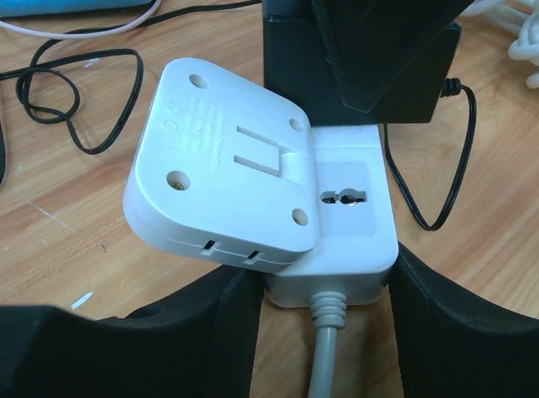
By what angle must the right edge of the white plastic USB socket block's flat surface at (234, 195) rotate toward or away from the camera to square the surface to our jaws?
turn it 36° toward the camera
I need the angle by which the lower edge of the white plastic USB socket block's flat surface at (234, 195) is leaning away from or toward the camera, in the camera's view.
34° toward
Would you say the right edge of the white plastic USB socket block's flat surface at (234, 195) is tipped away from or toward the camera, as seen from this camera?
away
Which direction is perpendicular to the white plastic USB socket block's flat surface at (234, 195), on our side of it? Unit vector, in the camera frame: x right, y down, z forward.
x=0.48, y=-0.50, z=-0.72
